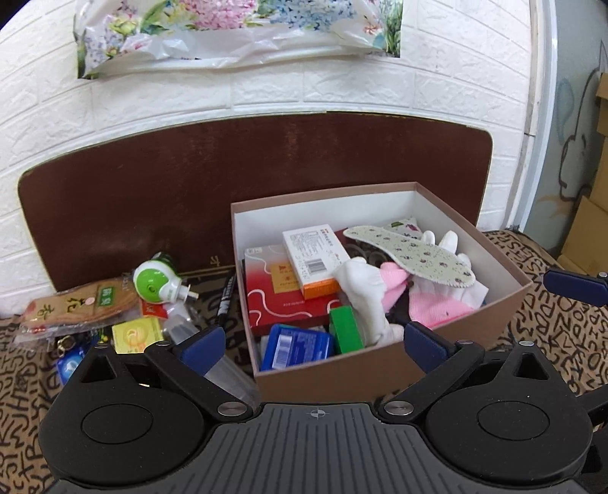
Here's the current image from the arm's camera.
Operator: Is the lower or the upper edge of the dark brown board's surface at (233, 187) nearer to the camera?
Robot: Upper
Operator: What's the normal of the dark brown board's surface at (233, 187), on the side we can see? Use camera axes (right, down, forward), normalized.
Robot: (0.26, 0.49, -0.83)
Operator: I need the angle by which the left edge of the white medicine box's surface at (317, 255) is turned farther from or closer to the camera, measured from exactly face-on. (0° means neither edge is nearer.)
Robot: 2° farther
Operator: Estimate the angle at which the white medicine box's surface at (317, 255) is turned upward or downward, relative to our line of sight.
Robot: 52° up
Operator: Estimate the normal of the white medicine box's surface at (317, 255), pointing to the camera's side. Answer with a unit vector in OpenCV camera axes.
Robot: (-0.05, -0.81, -0.59)
